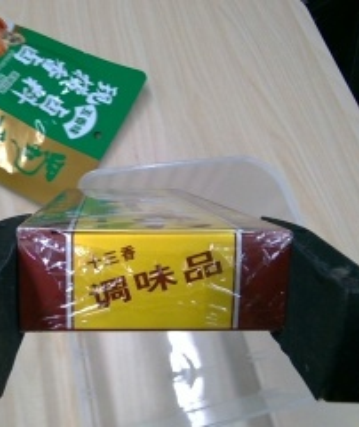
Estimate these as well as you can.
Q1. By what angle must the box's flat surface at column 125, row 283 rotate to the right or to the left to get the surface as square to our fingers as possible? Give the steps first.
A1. Normal (right, down, forward): (0.20, 0.15, -0.97)
Fingers: (-0.18, -0.31, 0.93)
Result: Turn it 1 degree to the left.

